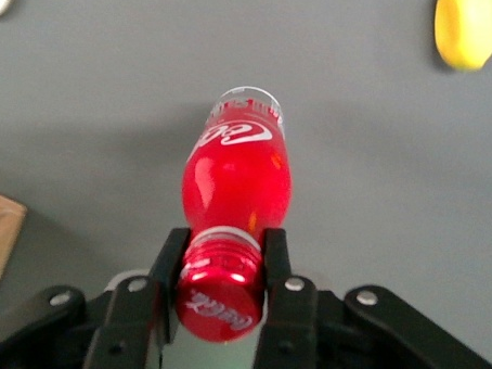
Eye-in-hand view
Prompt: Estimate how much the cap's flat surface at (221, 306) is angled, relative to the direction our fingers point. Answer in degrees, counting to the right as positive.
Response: -4

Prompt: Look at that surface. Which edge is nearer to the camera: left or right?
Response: right

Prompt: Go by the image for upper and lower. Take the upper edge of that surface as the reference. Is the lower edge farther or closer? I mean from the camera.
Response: farther

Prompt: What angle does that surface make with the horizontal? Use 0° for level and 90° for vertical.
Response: 11 degrees

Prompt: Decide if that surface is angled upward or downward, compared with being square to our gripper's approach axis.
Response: down

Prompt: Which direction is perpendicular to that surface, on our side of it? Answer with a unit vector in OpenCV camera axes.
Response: (-0.08, 0.56, -0.83)

